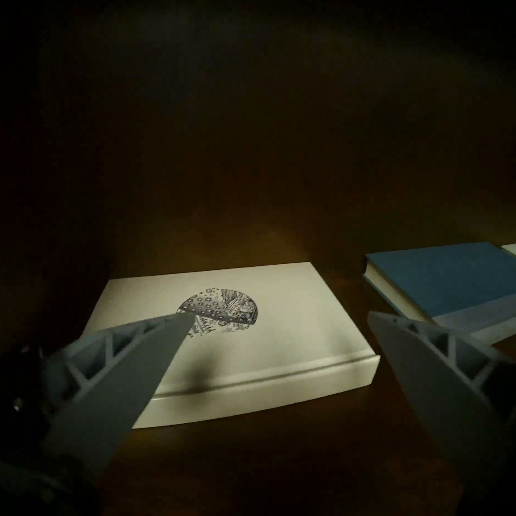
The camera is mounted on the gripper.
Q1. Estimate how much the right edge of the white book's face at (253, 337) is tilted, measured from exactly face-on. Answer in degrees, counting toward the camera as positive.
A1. 1

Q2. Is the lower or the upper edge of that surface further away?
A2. upper

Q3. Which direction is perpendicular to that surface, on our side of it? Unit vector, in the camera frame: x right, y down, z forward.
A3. (0.00, -0.88, -0.48)

